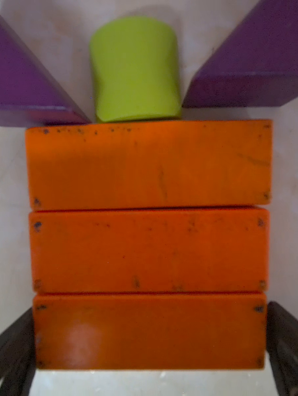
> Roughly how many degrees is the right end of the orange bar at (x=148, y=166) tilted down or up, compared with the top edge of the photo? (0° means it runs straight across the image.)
Up by 2 degrees
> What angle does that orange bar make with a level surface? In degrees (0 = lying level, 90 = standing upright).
1 degree
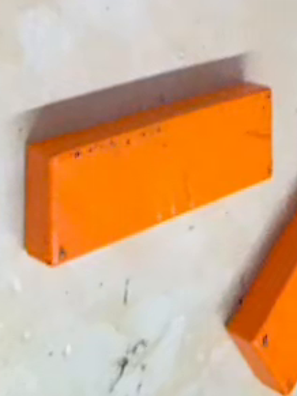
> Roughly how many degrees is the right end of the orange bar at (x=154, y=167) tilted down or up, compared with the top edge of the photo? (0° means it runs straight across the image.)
Up by 21 degrees
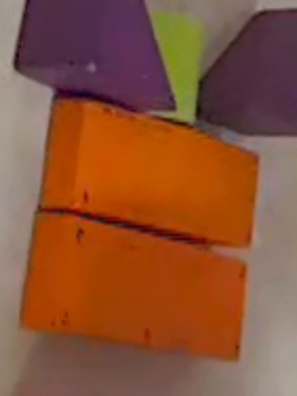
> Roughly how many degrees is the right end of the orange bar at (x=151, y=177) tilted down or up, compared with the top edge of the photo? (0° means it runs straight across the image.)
Down by 15 degrees
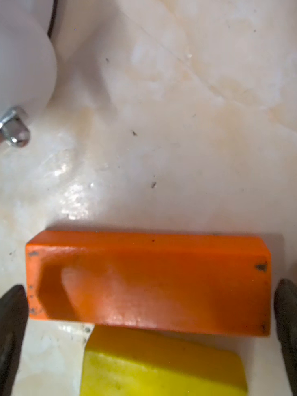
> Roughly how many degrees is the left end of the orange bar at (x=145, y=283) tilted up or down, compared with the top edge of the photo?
Up by 5 degrees
